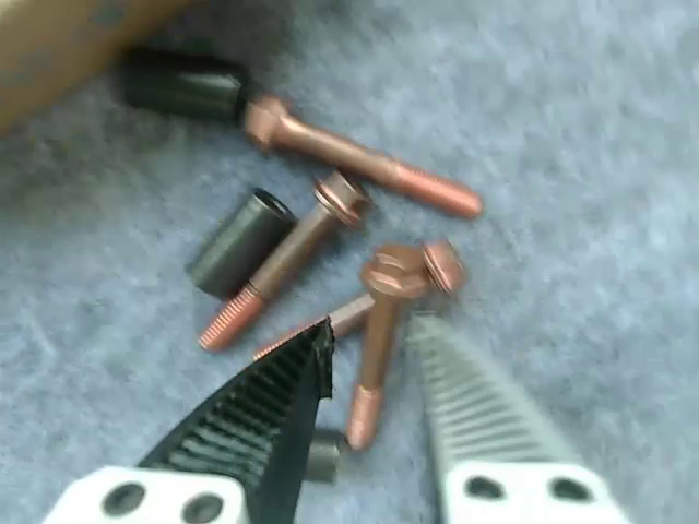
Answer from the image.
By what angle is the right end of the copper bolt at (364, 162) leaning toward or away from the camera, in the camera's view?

Away by 4°.

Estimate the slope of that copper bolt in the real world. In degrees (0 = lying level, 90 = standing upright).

6°.

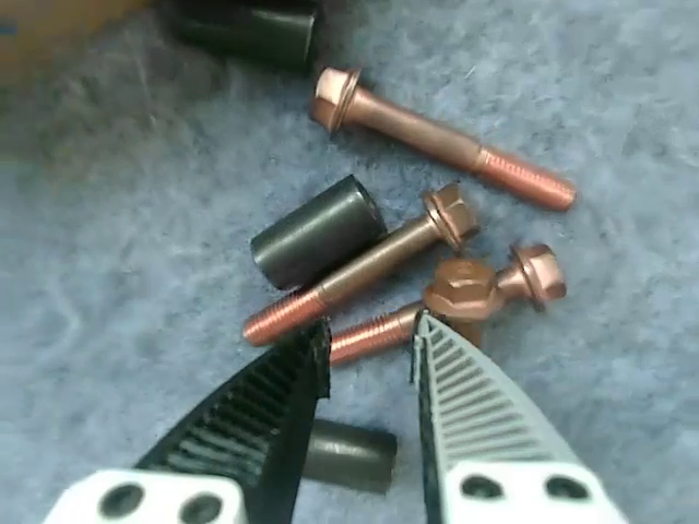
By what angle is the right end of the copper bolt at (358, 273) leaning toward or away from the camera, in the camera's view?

Toward by 14°.

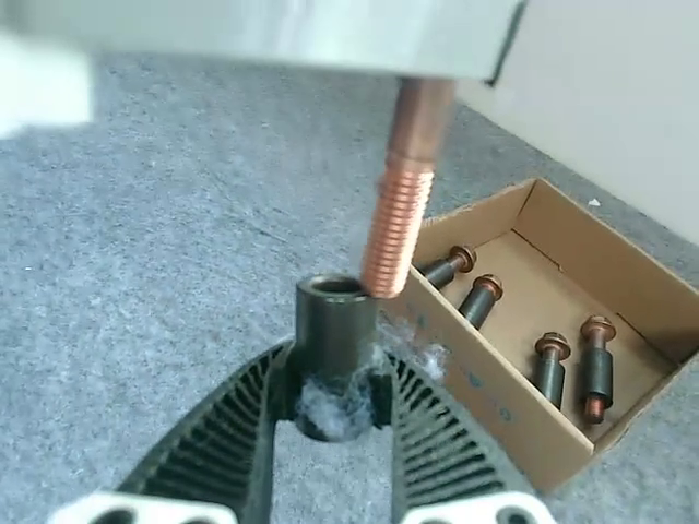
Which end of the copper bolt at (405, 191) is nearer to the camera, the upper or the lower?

Upper.

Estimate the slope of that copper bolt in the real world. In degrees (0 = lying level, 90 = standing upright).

69°.

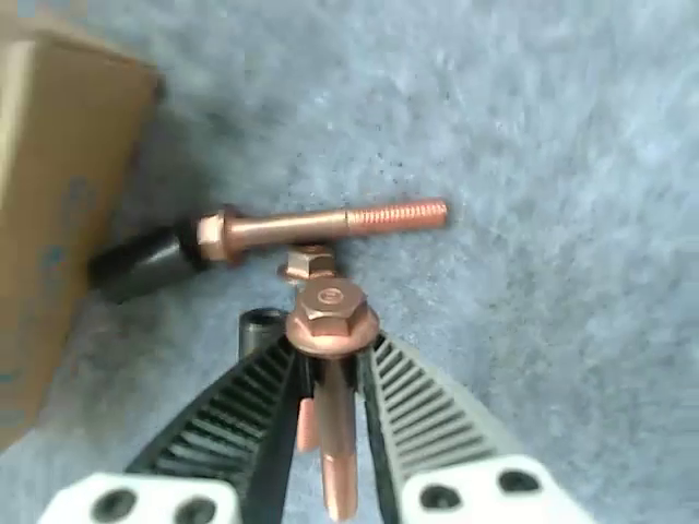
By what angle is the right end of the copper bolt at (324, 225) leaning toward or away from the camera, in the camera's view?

Toward by 10°.

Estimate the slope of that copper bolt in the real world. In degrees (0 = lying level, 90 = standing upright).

5°.

